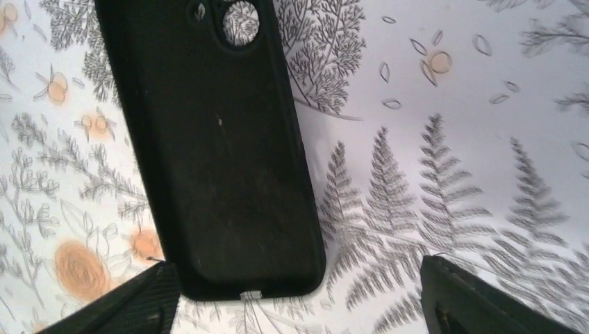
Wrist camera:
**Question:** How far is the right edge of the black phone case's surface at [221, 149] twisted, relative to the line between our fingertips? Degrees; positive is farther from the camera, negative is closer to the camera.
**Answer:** -12

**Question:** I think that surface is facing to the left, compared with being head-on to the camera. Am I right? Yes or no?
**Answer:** yes

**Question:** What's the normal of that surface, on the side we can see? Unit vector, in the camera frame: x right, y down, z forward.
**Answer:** [-0.24, 0.21, -0.95]

